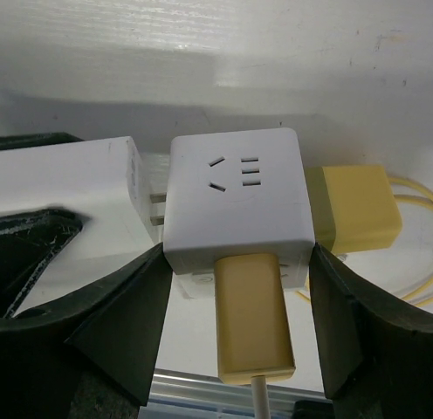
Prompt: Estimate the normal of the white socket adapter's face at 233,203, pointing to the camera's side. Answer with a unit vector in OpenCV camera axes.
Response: x=-0.12, y=-0.53, z=-0.84

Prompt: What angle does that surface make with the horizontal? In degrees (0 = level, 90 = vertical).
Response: 69°

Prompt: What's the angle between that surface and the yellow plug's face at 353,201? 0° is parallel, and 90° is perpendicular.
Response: 6°

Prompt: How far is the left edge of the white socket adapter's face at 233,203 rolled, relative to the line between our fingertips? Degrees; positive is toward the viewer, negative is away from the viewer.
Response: -2

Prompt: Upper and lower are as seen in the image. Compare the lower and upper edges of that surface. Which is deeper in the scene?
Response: upper

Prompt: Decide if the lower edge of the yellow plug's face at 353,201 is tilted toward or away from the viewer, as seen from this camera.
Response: toward

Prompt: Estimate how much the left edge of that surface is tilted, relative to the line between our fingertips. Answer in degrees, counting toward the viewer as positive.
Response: 3

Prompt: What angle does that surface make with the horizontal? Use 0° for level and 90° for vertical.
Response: 65°

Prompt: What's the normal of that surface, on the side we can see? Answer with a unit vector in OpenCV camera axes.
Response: x=-0.05, y=-0.46, z=-0.89

